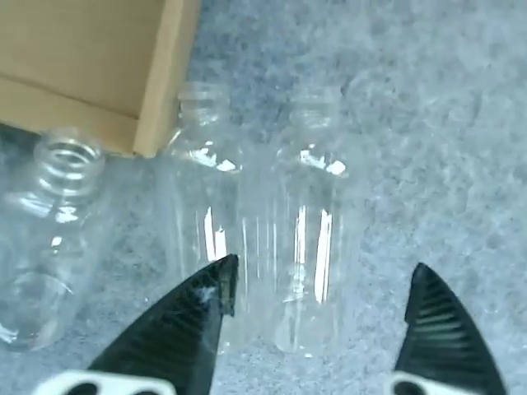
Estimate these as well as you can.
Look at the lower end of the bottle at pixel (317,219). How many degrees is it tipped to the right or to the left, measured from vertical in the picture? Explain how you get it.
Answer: Ends: lower (312,357); upper (322,86)
Result: 2° to the left
